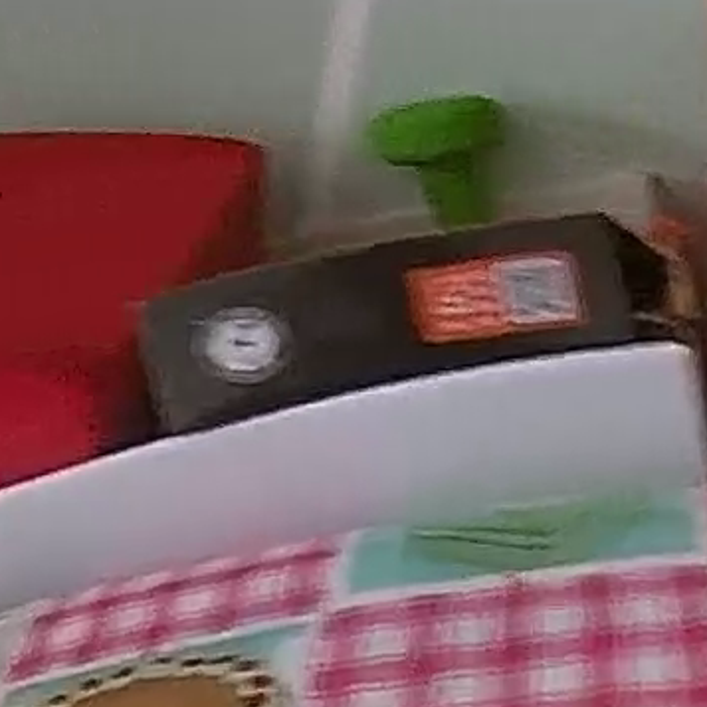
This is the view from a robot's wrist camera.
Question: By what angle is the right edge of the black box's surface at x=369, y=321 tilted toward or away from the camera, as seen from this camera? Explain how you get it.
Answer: Normal (right, down, forward): [-0.11, 0.03, -0.99]
Result: toward by 6 degrees

